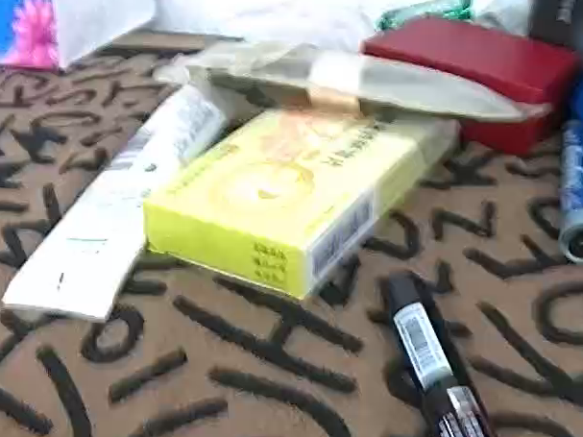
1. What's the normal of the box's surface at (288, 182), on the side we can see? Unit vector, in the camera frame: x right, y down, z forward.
(-0.03, -0.82, -0.57)
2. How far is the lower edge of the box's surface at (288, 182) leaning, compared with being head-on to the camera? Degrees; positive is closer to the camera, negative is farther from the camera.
58
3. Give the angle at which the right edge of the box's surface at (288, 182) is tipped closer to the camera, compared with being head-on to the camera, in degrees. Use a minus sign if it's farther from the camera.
3
